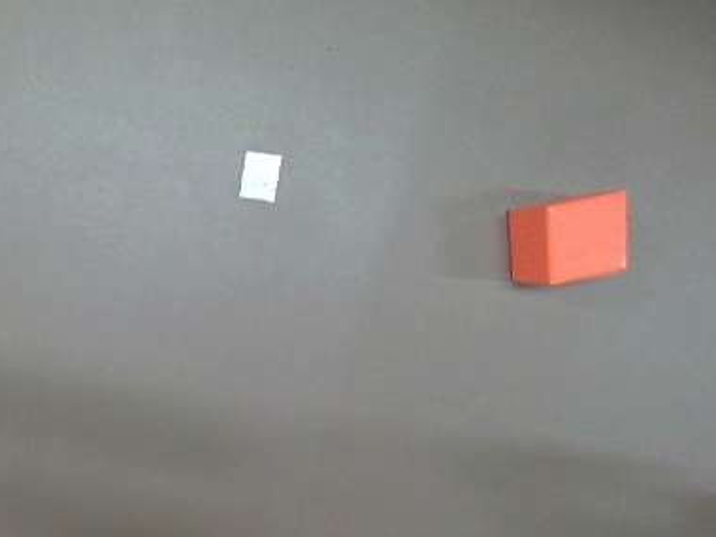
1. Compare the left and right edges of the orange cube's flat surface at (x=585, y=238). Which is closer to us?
left
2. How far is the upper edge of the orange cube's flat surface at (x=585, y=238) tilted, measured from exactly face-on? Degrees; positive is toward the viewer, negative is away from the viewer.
0
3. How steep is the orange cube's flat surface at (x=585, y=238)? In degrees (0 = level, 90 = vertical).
1 degree
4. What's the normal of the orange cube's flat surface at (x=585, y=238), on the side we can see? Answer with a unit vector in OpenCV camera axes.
[0.32, 0.01, -0.95]
